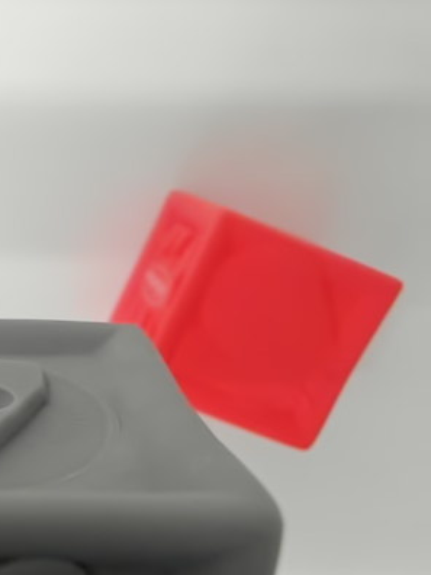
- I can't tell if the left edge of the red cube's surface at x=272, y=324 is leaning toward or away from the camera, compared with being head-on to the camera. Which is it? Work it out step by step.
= Normal (right, down, forward): [0.27, 0.21, -0.94]
Result: Toward the camera.
